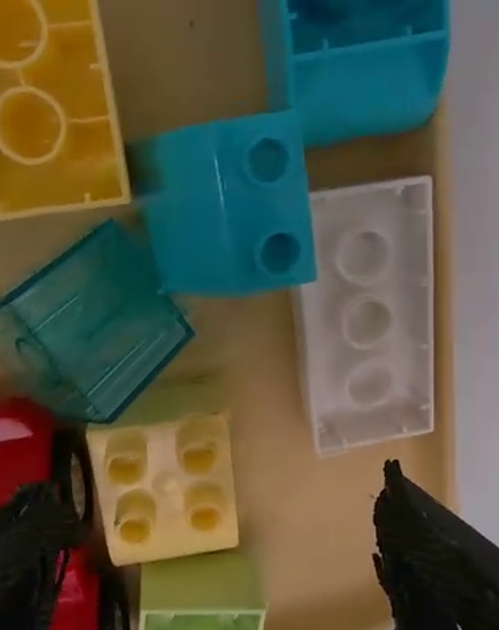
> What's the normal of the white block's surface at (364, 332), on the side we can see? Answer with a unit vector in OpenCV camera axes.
[0.18, 0.30, -0.94]
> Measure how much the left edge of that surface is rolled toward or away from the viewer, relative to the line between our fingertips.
7° toward the viewer.
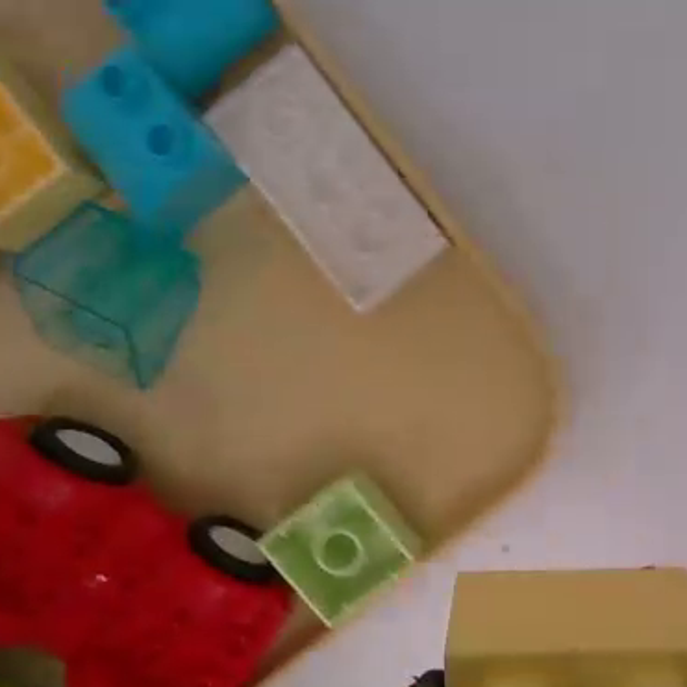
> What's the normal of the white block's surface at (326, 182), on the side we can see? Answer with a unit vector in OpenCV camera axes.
[-0.20, 0.03, -0.98]
